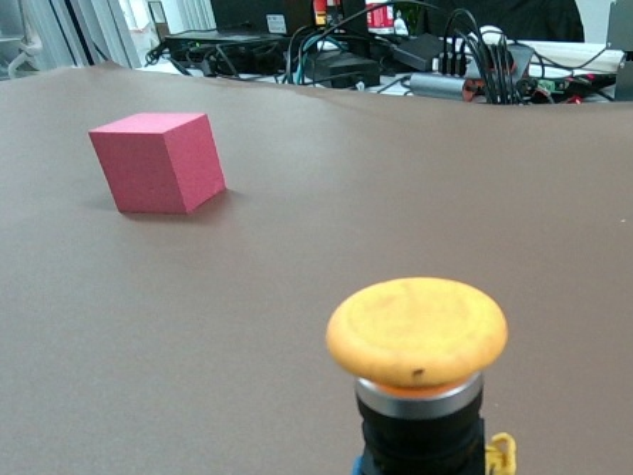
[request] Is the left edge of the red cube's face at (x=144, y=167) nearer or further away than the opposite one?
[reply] further away
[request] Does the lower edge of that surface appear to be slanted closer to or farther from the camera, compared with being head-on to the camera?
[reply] farther
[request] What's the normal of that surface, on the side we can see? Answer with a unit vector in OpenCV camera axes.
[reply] x=-0.37, y=0.42, z=-0.83
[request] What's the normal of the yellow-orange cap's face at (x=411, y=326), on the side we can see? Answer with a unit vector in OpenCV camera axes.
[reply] x=-0.13, y=-0.91, z=-0.40
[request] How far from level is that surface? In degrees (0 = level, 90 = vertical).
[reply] 1 degree
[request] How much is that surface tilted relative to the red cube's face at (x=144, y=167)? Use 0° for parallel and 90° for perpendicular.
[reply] 90 degrees
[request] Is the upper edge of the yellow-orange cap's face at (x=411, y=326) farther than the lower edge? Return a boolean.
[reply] true
